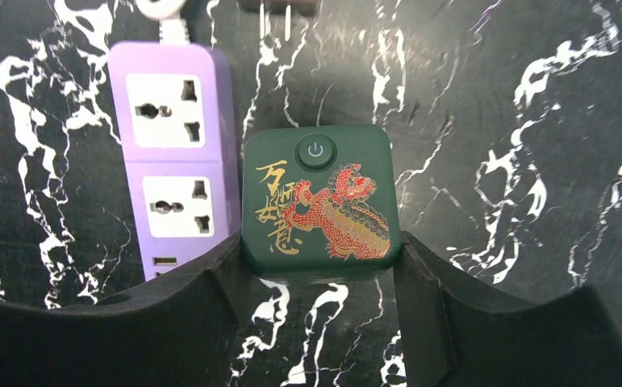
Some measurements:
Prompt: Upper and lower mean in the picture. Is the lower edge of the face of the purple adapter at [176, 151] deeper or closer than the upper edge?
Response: Deeper

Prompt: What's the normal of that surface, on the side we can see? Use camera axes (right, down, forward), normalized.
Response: (0.00, 0.31, -0.95)

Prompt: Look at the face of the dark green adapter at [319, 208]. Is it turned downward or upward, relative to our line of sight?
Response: Up

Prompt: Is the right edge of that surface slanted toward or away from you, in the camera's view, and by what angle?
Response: 5° toward

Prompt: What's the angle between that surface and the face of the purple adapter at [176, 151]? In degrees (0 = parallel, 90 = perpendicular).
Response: 37°

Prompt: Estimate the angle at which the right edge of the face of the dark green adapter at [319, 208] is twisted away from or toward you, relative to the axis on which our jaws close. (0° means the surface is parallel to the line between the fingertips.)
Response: 1° toward

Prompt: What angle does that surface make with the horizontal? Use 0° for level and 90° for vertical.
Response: 37°

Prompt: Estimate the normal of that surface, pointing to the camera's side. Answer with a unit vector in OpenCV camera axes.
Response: (-0.10, -0.32, -0.94)

